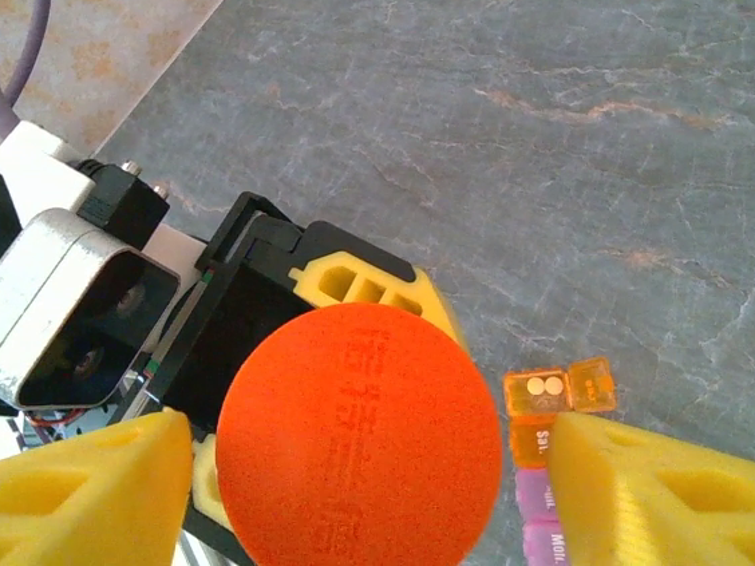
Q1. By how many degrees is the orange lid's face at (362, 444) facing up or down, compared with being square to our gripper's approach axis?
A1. up by 43 degrees

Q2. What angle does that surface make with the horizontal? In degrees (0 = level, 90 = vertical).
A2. 28 degrees

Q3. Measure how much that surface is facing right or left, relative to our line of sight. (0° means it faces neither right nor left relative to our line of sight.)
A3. right by 1 degree

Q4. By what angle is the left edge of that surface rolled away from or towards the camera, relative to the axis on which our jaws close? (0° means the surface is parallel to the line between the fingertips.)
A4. towards by 1 degree

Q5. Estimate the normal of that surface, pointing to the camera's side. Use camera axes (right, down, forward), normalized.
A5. [0.04, -0.22, -0.98]

